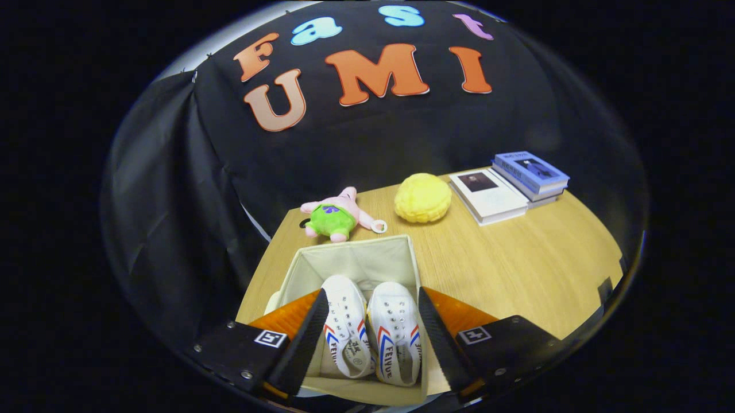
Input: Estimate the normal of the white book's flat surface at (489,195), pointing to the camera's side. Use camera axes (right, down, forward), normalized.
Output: [-0.29, -0.80, -0.52]
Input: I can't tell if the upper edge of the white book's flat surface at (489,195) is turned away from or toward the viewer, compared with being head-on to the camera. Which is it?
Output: away from the viewer
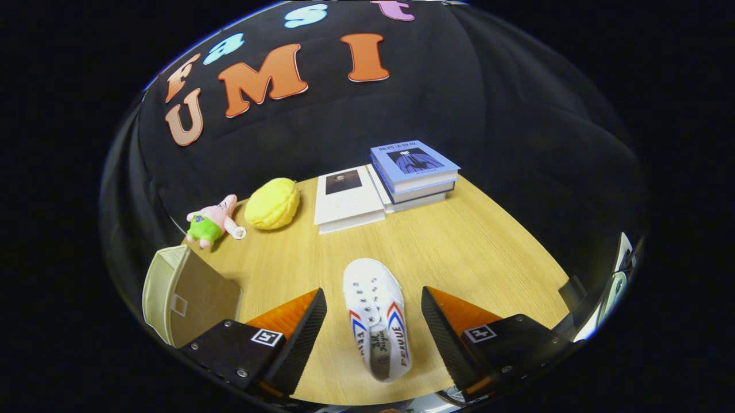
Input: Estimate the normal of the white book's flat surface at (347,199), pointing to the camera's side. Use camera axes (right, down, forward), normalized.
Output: [-0.19, -0.78, -0.60]
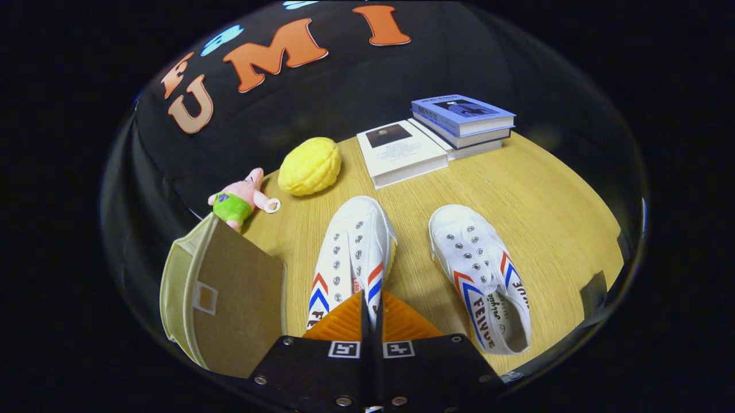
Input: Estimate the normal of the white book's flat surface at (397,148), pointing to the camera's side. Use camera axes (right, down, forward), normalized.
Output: [-0.34, -0.64, -0.69]
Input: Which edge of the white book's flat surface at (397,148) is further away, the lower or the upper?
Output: the upper edge
